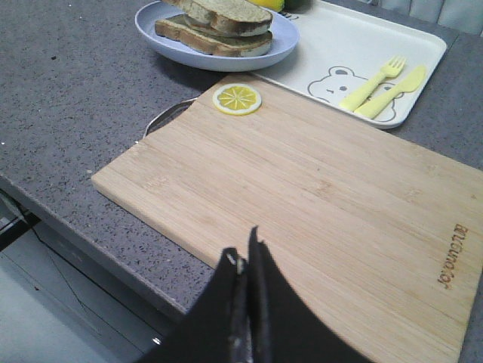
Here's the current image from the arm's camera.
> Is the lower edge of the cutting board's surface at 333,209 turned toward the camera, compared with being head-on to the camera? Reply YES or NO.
YES
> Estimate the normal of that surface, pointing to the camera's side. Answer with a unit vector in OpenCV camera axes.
(0.05, -0.66, -0.75)
